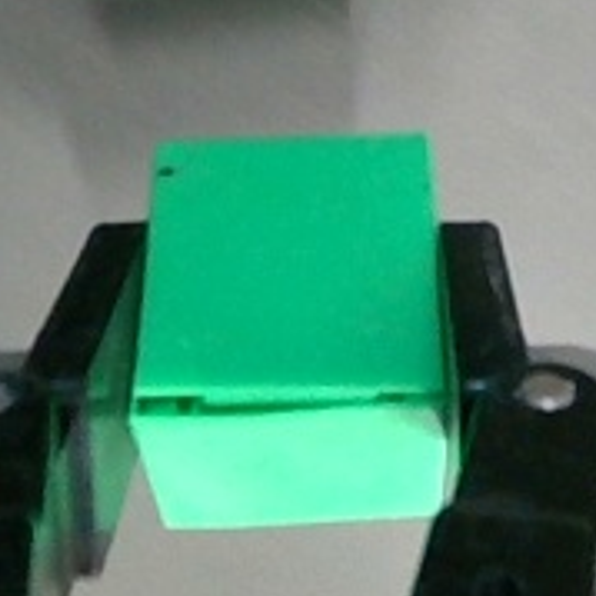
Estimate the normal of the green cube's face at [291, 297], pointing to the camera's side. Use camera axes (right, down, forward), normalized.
x=-0.07, y=-0.50, z=-0.86
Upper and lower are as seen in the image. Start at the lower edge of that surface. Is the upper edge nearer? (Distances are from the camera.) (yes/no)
No.
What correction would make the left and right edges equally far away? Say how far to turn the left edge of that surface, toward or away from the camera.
Turn it toward the camera by 5°.
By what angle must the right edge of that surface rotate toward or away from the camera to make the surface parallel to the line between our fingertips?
0°.
